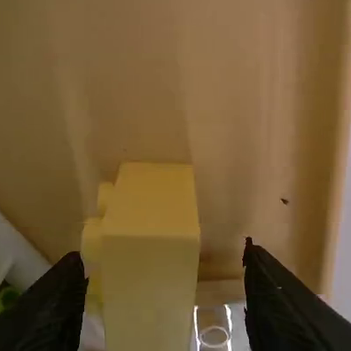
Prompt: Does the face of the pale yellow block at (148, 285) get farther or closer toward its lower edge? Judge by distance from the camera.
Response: farther

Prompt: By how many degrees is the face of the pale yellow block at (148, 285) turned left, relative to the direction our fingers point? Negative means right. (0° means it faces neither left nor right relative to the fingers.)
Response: 3

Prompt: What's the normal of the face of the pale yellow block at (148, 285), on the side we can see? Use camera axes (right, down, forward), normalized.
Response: x=-0.02, y=0.46, z=-0.89

